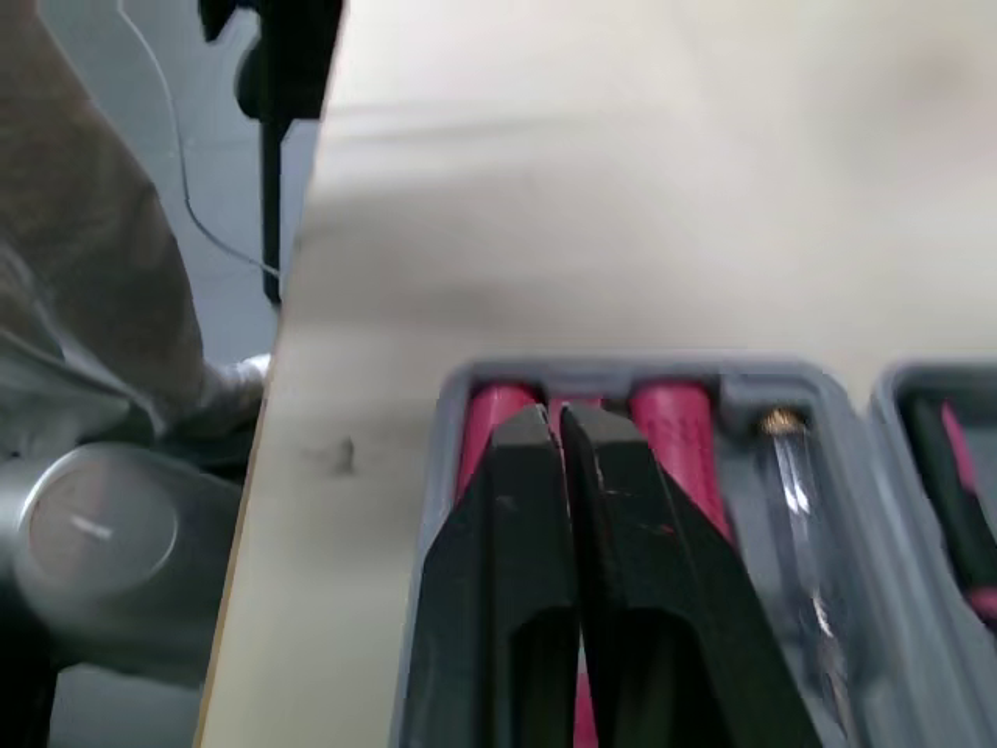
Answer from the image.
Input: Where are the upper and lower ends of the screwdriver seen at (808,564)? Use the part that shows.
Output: (779,408) and (842,746)
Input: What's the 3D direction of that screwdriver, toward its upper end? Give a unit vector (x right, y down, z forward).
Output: [0.12, -0.79, 0.60]
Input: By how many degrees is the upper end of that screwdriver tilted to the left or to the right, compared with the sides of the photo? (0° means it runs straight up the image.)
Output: 11° left
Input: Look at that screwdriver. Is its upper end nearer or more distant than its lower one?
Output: more distant
